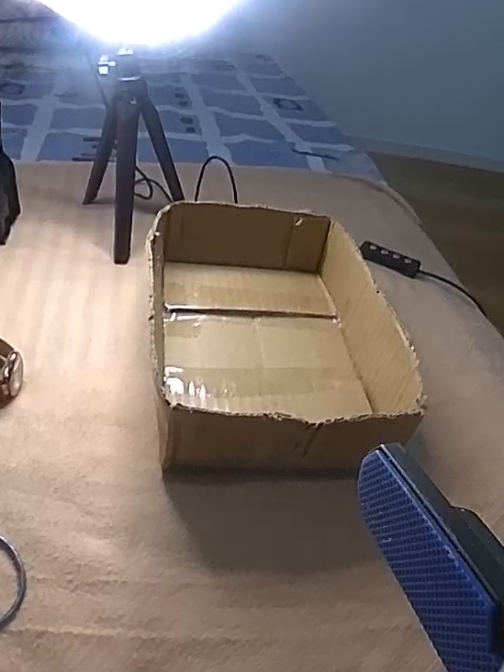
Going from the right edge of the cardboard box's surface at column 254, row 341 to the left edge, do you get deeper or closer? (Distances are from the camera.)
Closer
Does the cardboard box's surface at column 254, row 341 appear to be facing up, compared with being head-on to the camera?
Yes
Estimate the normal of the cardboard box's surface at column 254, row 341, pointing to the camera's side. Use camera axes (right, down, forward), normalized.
(0.18, -0.78, -0.60)
